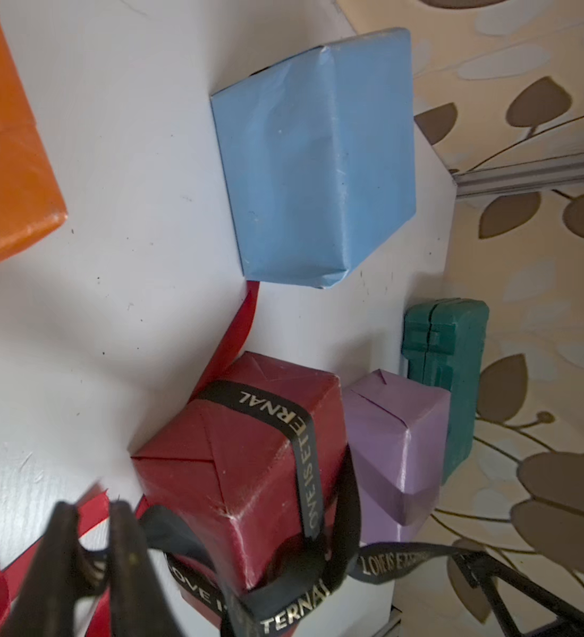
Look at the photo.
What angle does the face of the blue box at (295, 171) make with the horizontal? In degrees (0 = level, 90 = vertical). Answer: 88 deg.
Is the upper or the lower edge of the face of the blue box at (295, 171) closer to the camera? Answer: Upper.
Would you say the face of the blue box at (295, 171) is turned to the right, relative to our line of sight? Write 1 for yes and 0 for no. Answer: 0
